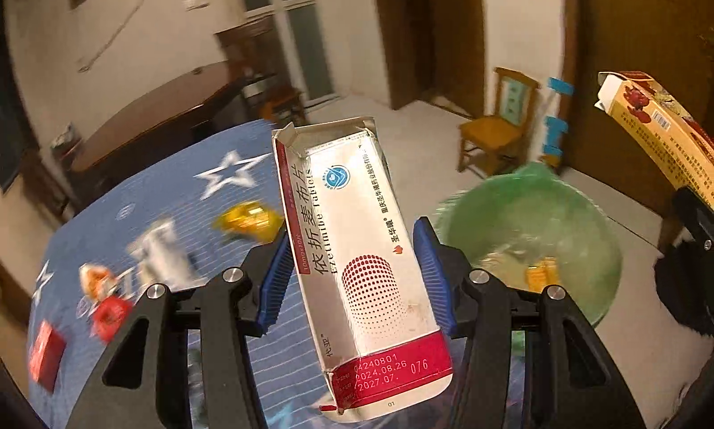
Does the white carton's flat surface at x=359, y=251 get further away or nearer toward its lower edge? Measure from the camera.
nearer
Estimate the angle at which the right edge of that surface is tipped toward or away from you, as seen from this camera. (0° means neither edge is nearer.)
4° toward me
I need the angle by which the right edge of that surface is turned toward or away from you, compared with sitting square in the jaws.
5° toward me
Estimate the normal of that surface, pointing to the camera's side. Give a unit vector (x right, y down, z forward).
(-0.07, -0.38, -0.92)
